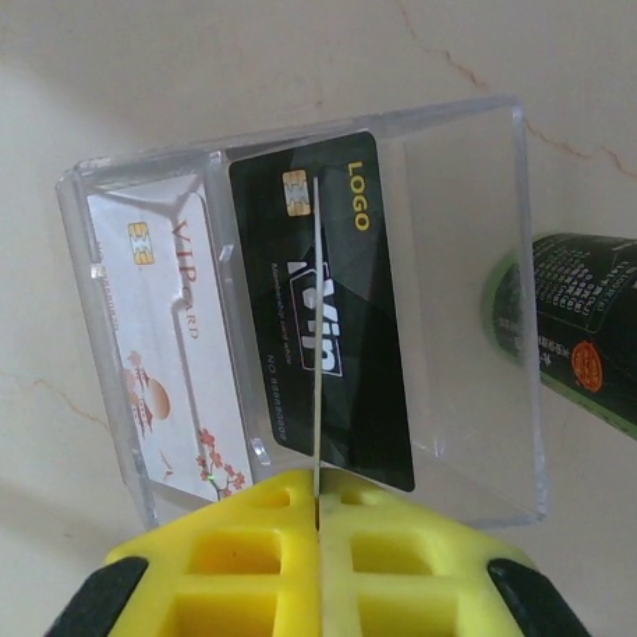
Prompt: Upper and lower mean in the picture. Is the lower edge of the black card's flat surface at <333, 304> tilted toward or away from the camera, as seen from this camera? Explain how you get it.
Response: Normal (right, down, forward): [-0.33, 0.26, -0.91]
Result: Away.

